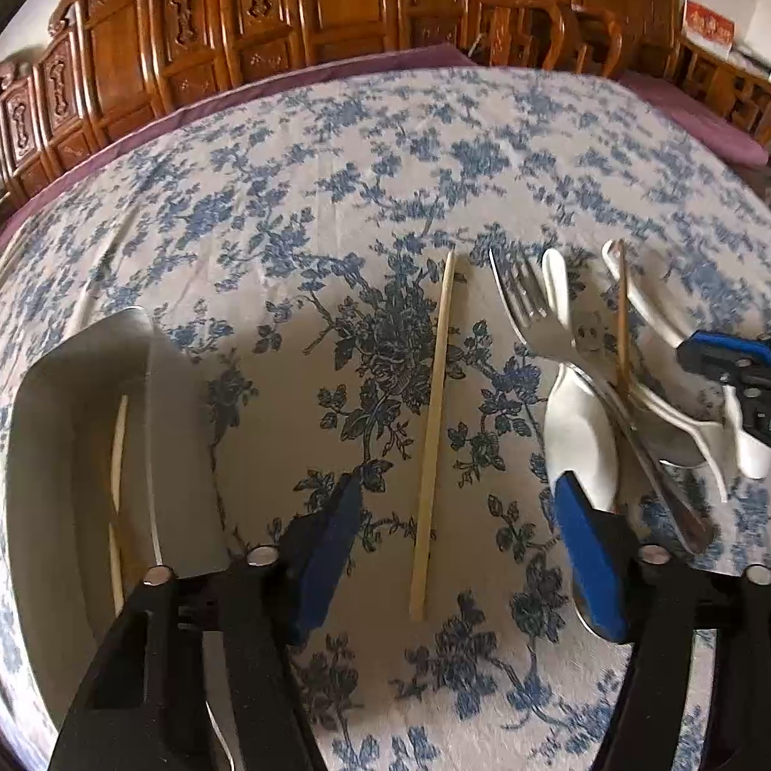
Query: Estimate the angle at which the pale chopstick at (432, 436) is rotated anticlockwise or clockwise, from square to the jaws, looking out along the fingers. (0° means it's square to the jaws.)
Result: Clockwise by 5 degrees.
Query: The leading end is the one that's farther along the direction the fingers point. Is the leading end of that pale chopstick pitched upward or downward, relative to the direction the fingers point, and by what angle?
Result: Up by 48 degrees.
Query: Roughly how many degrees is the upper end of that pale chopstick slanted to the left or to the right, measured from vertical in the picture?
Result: Right by 5 degrees.
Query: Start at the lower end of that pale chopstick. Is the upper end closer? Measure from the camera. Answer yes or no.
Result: No.
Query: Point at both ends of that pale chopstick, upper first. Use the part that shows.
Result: (451, 250) and (417, 621)
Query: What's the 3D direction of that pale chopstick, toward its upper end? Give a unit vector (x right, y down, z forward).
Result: [0.14, -0.90, 0.42]
